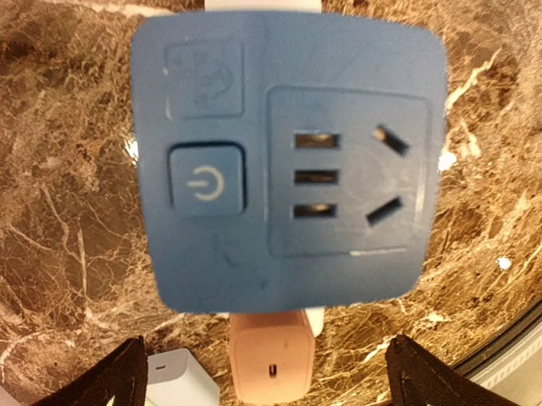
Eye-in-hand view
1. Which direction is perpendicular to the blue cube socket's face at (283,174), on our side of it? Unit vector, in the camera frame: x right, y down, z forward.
(0.10, 0.32, -0.94)
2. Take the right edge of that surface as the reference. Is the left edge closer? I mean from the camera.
yes
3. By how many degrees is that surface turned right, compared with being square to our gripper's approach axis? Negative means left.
5
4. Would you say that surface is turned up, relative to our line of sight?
no
